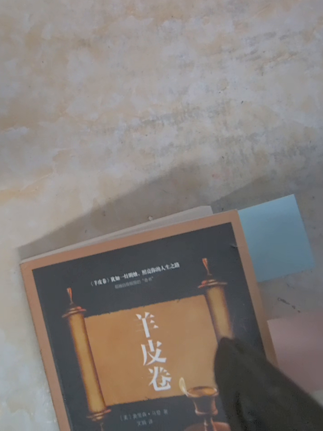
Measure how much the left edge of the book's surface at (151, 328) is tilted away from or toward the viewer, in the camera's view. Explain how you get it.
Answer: Normal (right, down, forward): (0.21, 0.20, -0.96)
Result: 10° toward.
